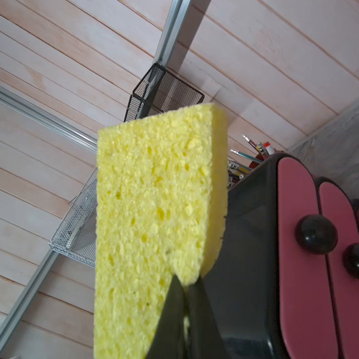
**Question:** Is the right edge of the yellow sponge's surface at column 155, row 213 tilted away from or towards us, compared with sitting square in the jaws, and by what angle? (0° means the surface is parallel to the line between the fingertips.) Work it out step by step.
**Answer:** Normal (right, down, forward): x=-0.64, y=-0.04, z=-0.77
Line between the fingertips: x=1.00, y=0.01, z=-0.04
Result: 37° towards us

